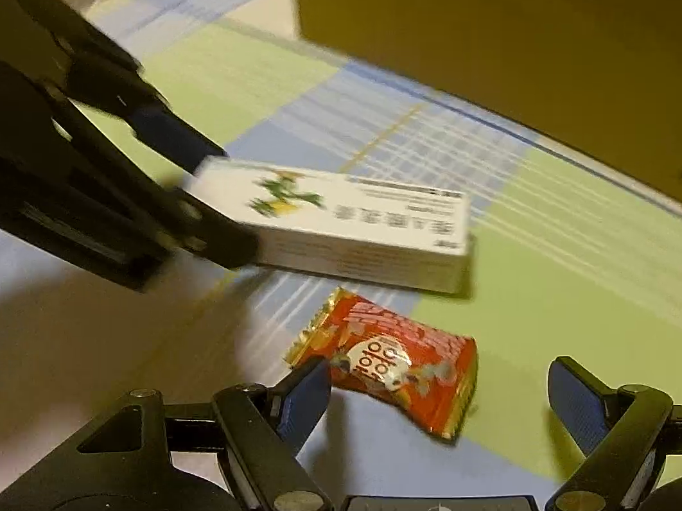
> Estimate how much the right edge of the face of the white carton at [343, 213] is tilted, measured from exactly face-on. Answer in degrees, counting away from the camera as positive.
-2
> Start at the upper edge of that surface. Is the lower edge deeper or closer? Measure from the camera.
Closer.
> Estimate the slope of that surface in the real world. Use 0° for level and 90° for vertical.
1°.
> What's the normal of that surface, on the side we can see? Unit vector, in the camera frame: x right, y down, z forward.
[-0.03, -0.60, -0.80]
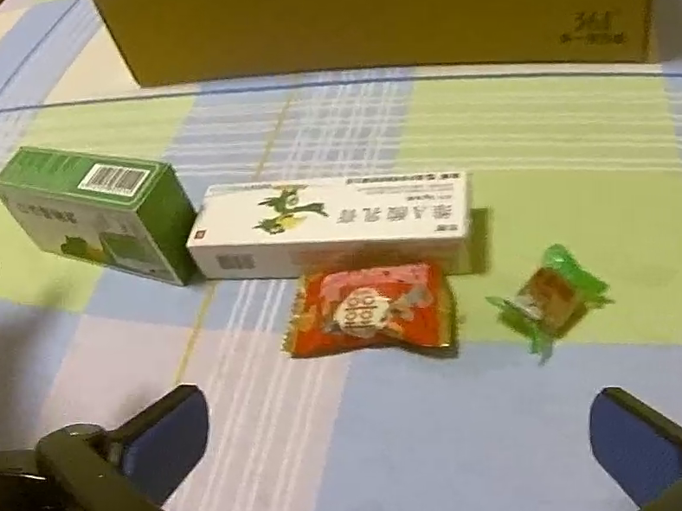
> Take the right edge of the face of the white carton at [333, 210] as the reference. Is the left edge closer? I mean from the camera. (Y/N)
N
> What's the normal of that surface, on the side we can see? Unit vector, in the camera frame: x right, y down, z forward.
[-0.23, -0.60, -0.76]
